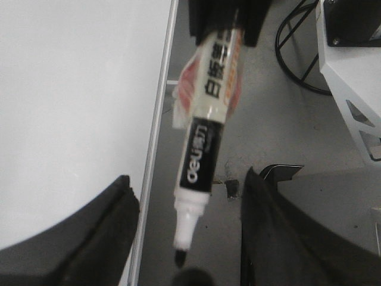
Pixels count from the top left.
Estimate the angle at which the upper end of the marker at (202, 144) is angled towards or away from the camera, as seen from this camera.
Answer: 2 degrees away from the camera
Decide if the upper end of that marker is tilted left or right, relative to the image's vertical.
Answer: right
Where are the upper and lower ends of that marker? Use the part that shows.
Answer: (228, 27) and (175, 265)
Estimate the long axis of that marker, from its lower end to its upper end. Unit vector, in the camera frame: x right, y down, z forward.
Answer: (0.22, -0.98, 0.02)
